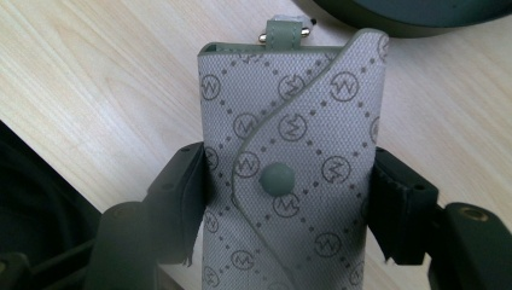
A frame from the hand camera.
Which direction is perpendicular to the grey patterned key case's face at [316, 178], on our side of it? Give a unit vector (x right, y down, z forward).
x=-0.08, y=0.22, z=-0.97
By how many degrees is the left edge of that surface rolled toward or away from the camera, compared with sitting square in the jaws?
away from the camera by 5 degrees
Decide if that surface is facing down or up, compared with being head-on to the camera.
down
